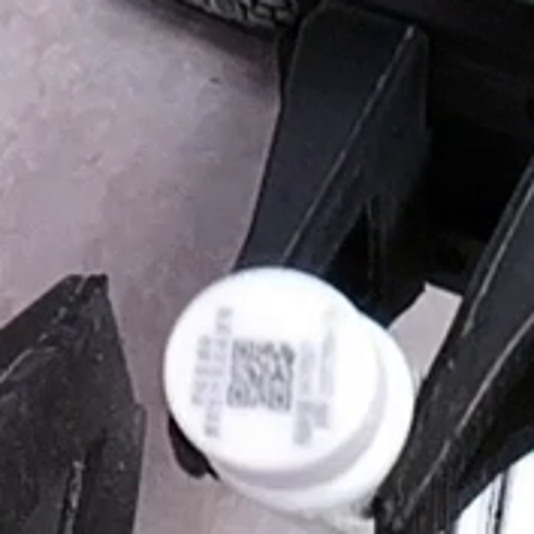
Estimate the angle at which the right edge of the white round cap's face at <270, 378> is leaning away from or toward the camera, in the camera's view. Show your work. Normal (right, down, forward): (-0.18, -0.27, -0.95)
Result: 11 deg toward
